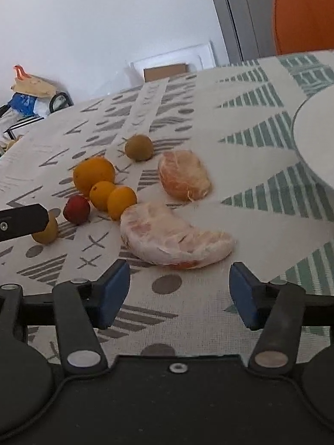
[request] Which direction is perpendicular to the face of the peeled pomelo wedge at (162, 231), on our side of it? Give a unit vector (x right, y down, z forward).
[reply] x=-0.17, y=-0.78, z=-0.60
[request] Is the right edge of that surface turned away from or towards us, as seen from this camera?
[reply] towards
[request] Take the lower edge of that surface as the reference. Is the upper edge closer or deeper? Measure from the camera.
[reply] deeper
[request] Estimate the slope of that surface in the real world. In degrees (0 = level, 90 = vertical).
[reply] 9 deg
